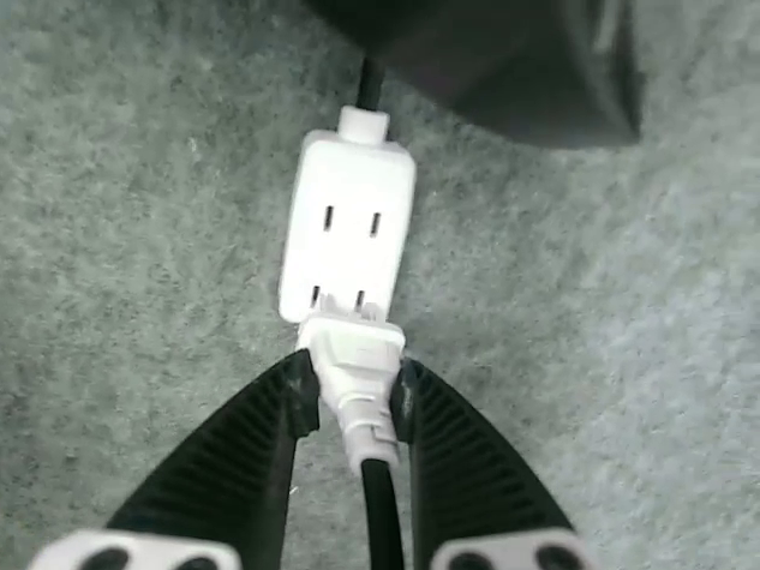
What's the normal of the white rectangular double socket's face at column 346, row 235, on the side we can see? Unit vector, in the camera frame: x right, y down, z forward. (0.10, 0.39, -0.91)
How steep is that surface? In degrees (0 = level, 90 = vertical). 1°
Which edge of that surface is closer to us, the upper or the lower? The upper edge
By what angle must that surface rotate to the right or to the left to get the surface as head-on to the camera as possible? Turn it to the left by 3°
